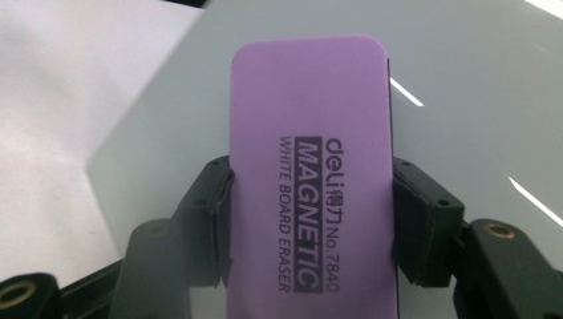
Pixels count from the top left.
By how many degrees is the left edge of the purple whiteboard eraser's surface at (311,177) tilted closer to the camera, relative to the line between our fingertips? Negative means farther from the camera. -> -8
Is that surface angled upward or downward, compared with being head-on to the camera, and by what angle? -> up by 5 deg
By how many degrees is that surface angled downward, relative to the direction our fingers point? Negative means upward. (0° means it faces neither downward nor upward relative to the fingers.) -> -26
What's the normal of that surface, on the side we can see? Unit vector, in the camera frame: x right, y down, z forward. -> [-0.14, -0.14, -0.98]
